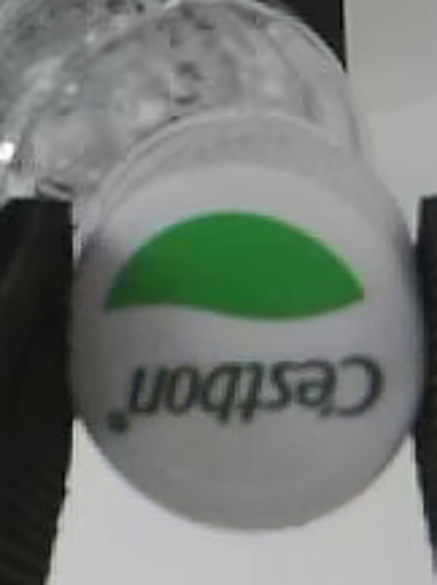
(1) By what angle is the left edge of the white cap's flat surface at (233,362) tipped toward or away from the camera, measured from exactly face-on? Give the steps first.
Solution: Normal (right, down, forward): (-0.14, 0.30, -0.94)
Result: 8° away
